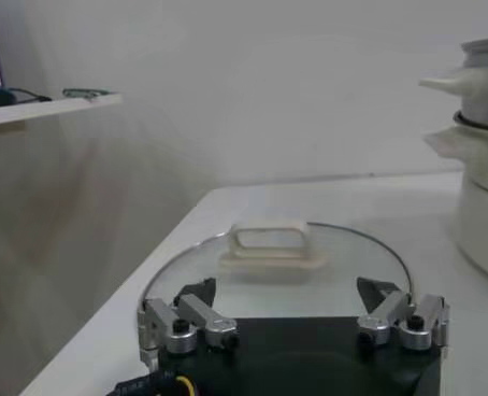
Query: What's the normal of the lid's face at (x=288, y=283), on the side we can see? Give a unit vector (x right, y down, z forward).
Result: (-0.14, -0.93, -0.33)
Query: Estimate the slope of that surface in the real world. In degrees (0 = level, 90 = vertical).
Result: 1 degree
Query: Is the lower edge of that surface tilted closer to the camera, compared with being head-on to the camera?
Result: Yes
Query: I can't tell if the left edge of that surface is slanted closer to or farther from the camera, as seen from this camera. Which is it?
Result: Farther from the camera
